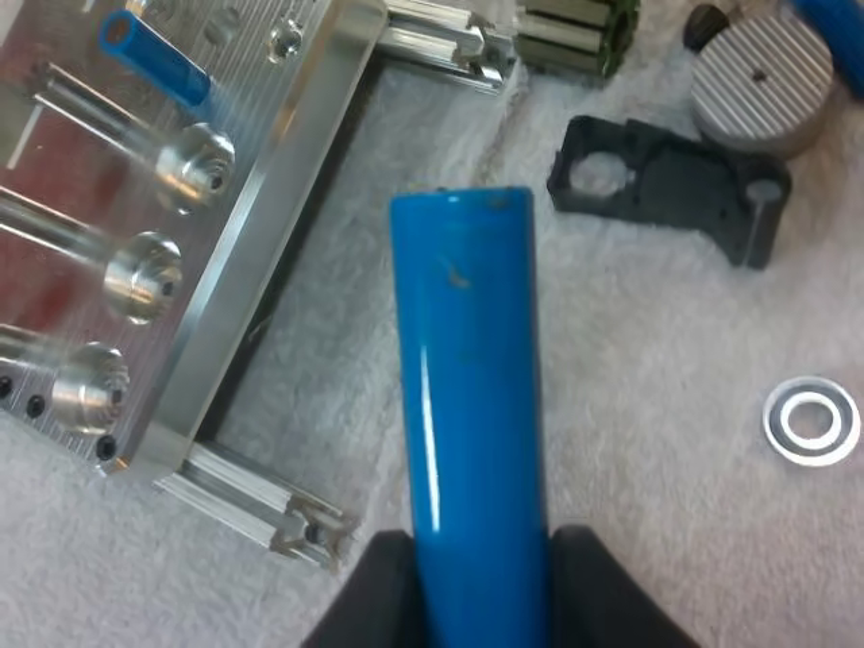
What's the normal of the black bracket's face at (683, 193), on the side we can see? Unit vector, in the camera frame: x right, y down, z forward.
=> [-0.38, -0.16, -0.91]
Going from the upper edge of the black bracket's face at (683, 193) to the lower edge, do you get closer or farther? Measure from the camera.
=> Closer
